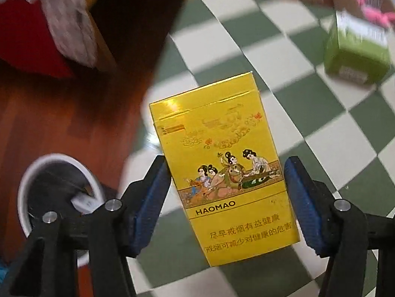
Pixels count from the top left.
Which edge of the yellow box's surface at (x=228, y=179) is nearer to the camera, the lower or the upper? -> Upper.
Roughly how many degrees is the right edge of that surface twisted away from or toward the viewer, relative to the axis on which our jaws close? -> 1 degree away.
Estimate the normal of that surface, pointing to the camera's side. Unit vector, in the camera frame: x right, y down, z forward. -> [-0.10, 0.13, -0.99]
